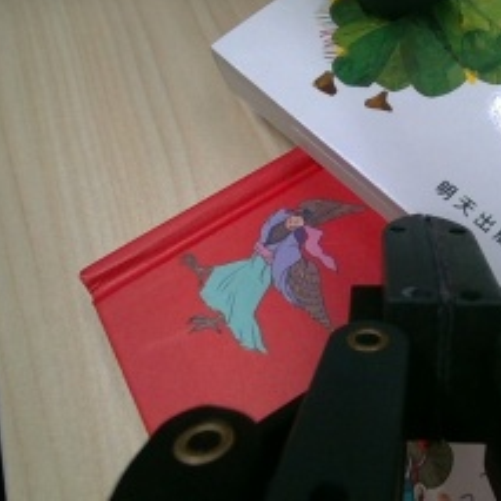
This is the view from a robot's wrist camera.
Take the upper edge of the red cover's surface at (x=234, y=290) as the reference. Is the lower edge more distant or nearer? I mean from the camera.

nearer

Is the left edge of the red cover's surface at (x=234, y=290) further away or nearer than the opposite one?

further away

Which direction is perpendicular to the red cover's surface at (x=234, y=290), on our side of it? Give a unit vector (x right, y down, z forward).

(-0.27, -0.40, -0.88)

